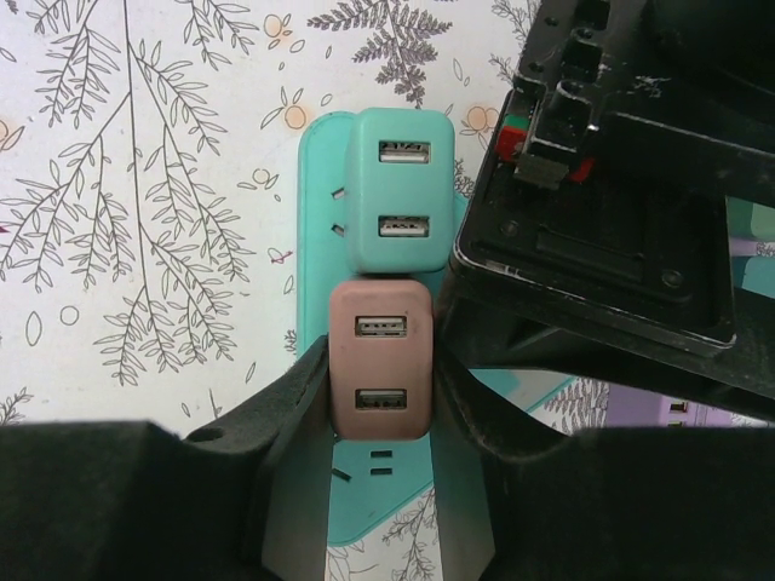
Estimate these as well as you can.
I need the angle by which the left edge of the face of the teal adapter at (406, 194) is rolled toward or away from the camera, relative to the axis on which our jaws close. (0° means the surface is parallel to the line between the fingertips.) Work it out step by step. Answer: Normal (right, down, forward): [0.08, 0.00, -1.00]
Line between the fingertips: [1.00, 0.00, -0.01]
Result: 5 degrees toward
